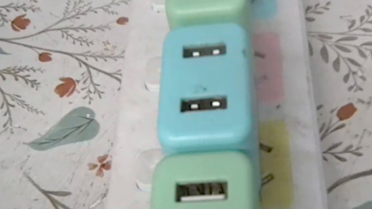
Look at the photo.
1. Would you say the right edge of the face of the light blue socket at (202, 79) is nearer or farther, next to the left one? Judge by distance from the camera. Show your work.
Normal (right, down, forward): x=-0.17, y=-0.60, z=-0.78
Result: Nearer
